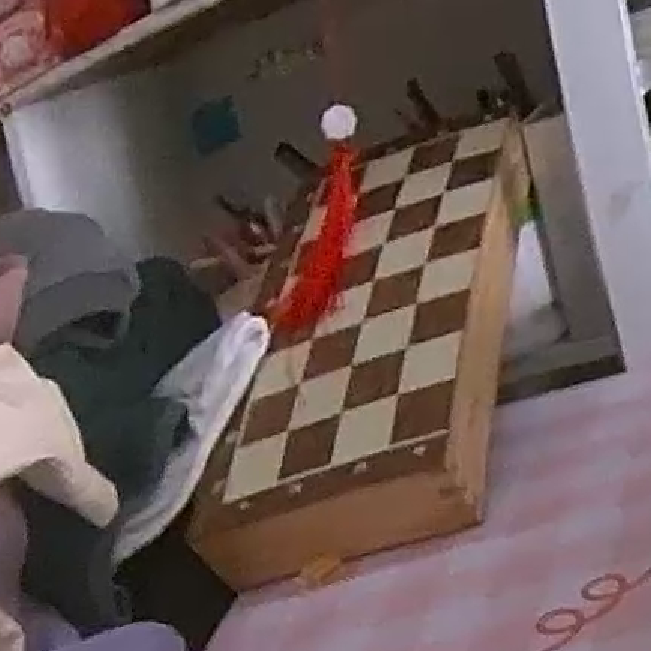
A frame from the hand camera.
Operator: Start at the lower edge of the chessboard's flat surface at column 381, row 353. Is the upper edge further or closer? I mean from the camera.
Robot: further
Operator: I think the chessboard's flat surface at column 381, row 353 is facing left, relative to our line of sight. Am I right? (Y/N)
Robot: Y
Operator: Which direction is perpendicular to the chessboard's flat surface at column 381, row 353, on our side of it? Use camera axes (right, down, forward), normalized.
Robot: (-0.47, -0.69, -0.55)
